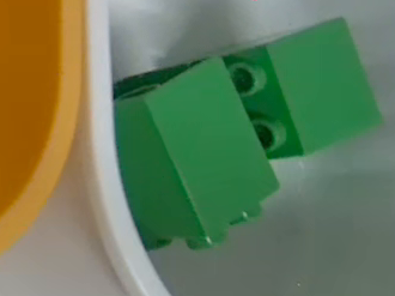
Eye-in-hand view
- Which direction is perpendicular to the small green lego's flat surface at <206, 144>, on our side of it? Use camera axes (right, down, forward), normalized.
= x=0.76, y=-0.14, z=-0.63
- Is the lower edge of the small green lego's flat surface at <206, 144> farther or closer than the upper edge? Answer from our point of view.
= closer
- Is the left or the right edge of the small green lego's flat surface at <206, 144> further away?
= right
